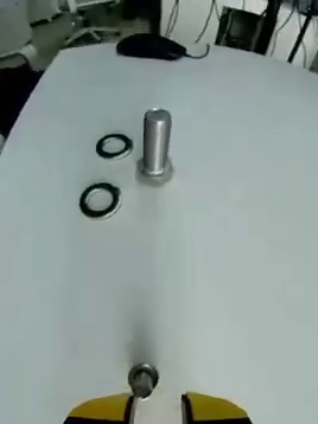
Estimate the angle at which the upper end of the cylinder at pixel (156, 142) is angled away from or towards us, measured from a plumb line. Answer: Away from us by 1 degree
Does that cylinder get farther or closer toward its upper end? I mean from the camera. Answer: Closer
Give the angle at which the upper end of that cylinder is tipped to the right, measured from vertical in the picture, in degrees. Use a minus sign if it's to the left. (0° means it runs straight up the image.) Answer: 4
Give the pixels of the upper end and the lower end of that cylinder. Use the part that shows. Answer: (158, 109) and (154, 177)
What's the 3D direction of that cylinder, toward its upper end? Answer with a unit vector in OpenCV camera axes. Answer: x=0.06, y=-0.53, z=-0.85
